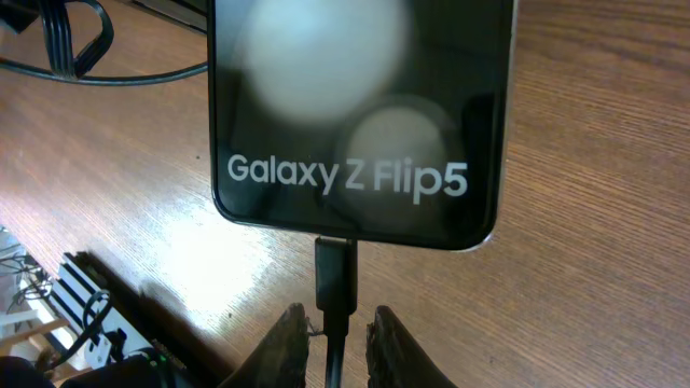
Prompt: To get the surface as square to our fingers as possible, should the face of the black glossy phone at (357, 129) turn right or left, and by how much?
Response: turn it 20° right

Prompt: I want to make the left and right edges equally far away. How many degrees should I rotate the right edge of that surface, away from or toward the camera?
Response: turn it 17° away from the camera

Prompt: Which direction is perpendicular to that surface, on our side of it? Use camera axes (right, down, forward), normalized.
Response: [-0.32, 0.13, -0.94]

